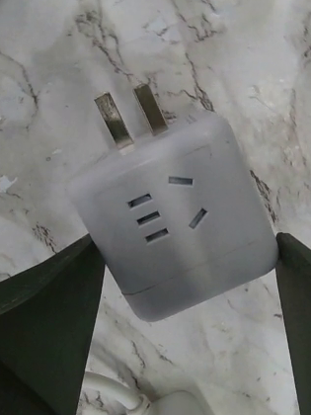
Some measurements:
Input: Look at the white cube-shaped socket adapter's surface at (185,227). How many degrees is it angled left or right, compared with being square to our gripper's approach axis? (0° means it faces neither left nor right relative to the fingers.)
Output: 7 degrees right
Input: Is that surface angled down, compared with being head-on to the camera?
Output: Yes
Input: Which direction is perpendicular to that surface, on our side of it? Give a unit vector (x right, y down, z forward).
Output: [-0.03, 0.27, -0.96]
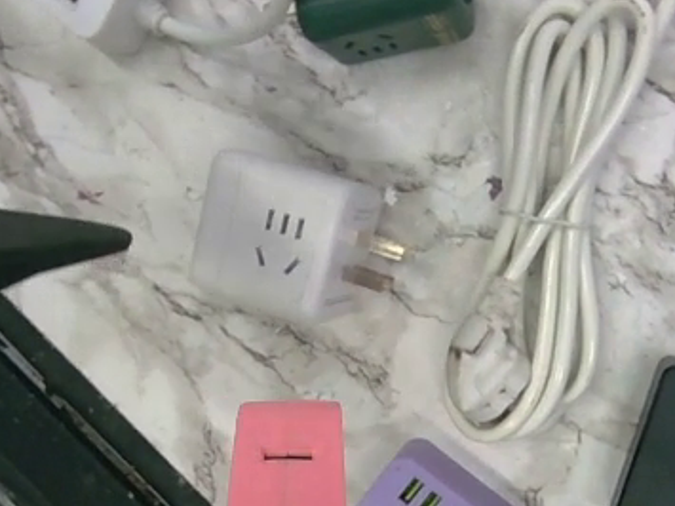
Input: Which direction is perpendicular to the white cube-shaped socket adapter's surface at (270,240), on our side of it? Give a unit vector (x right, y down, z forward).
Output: [-0.29, 0.01, -0.96]
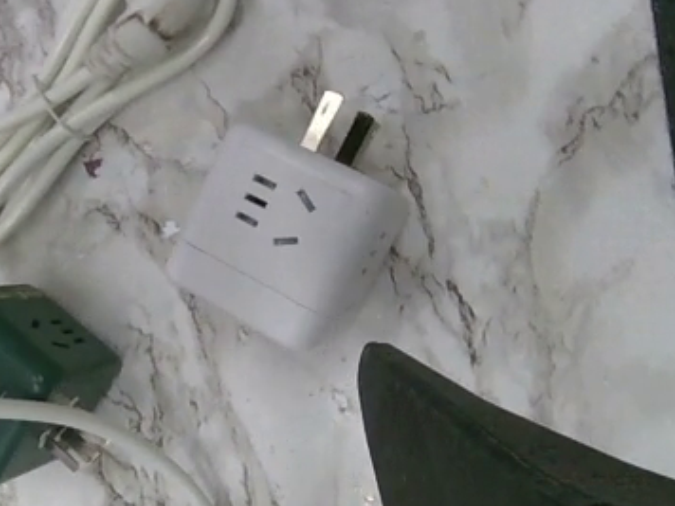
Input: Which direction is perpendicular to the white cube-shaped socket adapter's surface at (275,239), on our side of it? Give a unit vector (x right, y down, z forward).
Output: [-0.20, -0.01, -0.98]
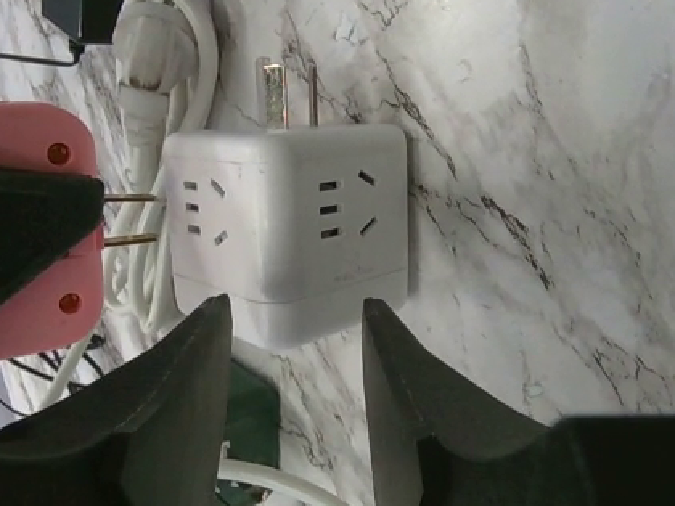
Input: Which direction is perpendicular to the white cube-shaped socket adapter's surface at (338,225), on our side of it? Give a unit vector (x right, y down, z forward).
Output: [0.70, 0.14, -0.71]
